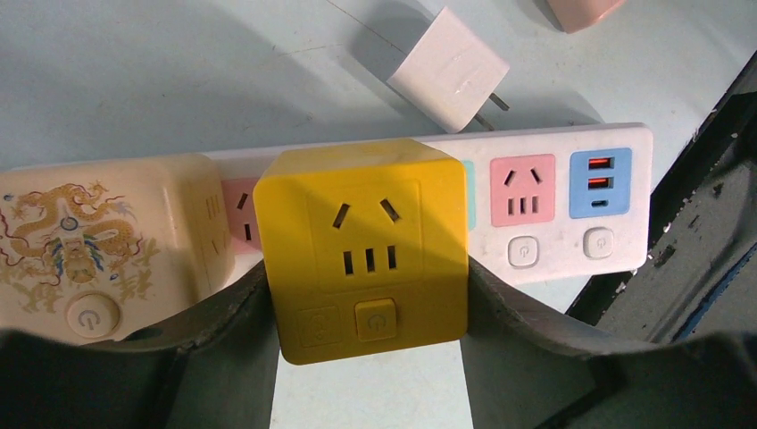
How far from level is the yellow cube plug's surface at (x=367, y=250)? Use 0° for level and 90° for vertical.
4°

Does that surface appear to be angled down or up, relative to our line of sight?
down

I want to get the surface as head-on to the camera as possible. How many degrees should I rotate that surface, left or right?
turn it left by 6°

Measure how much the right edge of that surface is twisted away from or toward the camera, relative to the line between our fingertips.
away by 8°

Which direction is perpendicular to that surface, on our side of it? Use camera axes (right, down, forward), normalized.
[0.13, 0.24, -0.96]

